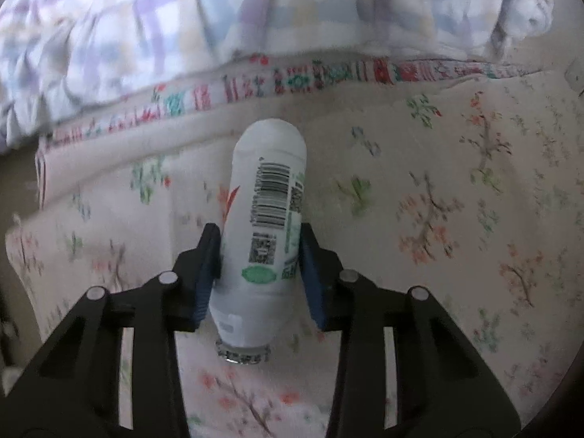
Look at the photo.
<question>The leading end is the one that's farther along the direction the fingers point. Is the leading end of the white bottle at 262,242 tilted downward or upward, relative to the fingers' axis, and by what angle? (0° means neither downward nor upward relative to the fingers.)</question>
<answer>54 deg up.</answer>
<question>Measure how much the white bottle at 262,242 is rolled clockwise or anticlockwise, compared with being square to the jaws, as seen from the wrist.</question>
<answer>8 deg clockwise.</answer>
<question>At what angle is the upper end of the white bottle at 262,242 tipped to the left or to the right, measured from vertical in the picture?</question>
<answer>7 deg right.</answer>
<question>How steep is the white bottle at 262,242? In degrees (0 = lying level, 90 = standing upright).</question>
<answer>1 deg.</answer>
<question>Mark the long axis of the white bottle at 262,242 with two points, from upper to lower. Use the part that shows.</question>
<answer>275,119 and 246,363</answer>
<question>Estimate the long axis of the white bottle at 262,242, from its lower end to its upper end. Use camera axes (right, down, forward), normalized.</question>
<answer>[0.08, -0.98, 0.18]</answer>
